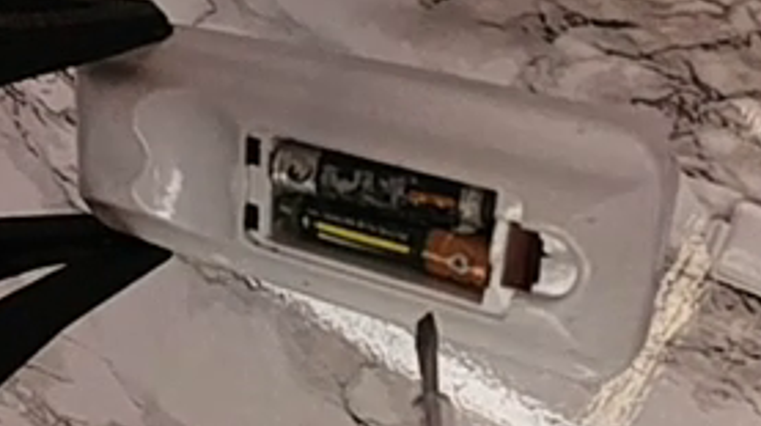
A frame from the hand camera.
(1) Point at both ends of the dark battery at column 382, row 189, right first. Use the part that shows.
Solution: column 493, row 216 and column 270, row 162
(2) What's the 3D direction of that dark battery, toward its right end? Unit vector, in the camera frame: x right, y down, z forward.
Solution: x=0.88, y=0.23, z=-0.41
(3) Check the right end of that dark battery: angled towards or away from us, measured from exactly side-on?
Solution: Towards.
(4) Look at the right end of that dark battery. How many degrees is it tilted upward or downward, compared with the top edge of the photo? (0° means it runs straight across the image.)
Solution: 14° down.
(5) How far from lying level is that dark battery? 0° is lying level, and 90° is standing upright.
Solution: 2°.
